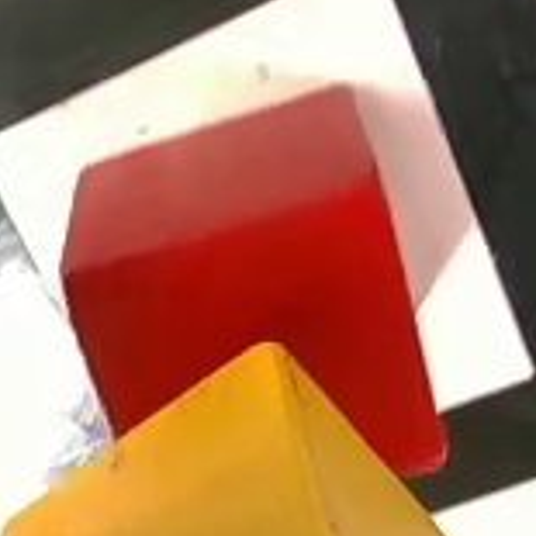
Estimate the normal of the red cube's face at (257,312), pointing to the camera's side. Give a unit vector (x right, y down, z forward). (-0.03, 0.29, -0.96)
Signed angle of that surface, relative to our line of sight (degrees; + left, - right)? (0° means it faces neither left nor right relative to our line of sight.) 2
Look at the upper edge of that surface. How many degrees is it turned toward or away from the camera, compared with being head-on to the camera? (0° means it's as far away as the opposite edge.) 18 deg toward
